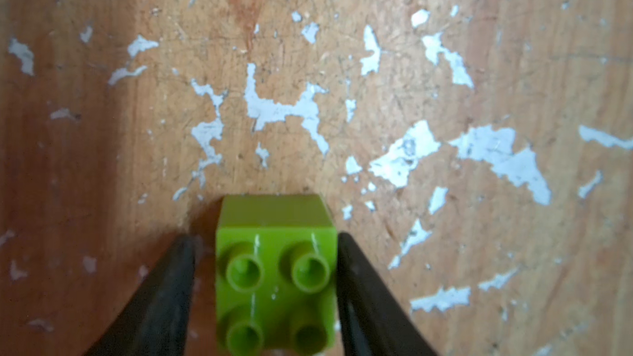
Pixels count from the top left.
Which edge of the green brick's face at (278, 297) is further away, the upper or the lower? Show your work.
Normal (right, down, forward): (0.20, 0.36, -0.91)
Result: Lower.

